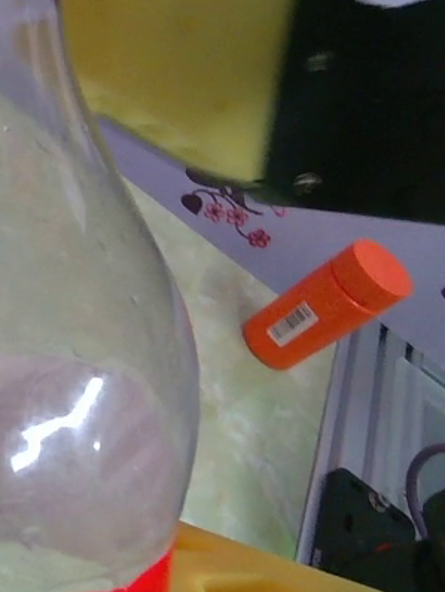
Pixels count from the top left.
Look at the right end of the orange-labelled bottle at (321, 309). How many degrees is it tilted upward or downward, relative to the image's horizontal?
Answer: 33 deg up.
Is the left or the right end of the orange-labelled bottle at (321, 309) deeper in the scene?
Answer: Left.
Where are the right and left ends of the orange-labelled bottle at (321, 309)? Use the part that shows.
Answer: (397, 259) and (254, 353)
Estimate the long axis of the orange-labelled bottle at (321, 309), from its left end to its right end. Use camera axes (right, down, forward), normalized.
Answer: (0.62, -0.54, -0.57)
